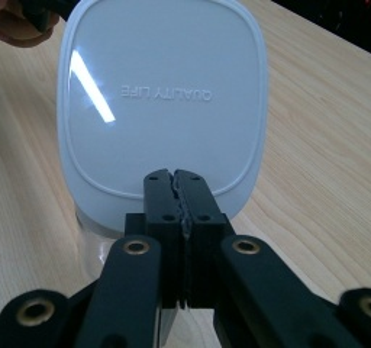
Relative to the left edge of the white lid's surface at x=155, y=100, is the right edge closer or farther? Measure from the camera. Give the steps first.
Normal (right, down, forward): [0.24, 0.07, -0.97]
Result: farther
